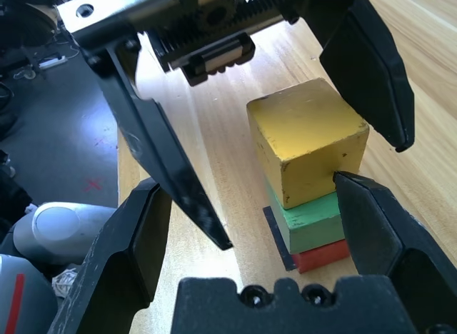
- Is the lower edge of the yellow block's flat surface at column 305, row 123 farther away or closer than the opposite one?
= Closer.
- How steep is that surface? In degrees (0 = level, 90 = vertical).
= 2°.
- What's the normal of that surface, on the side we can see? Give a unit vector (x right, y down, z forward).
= [-0.19, -0.58, -0.79]
